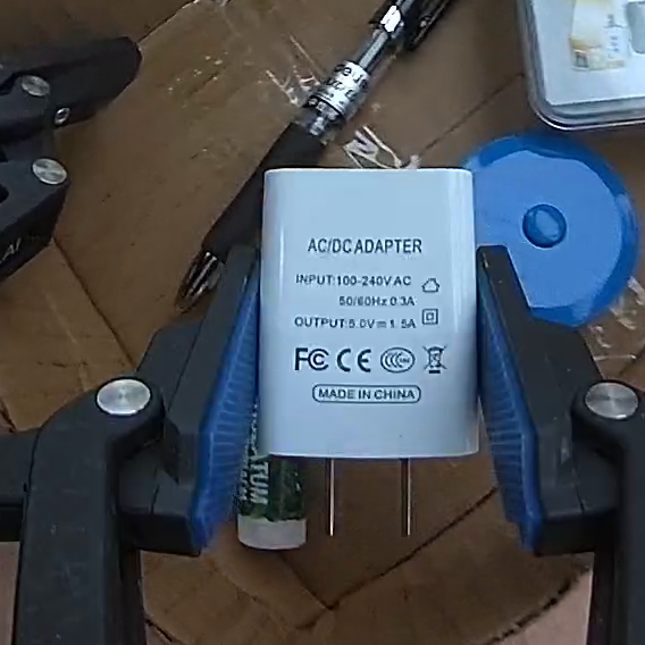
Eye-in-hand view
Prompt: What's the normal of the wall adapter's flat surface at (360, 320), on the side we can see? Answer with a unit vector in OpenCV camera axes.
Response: (-0.05, 0.01, -1.00)

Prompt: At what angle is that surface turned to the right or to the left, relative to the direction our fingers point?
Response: 1° to the right

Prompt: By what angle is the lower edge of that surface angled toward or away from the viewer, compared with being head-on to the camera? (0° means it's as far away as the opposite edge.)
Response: 0°

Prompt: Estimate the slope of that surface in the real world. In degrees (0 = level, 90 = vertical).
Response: 7°

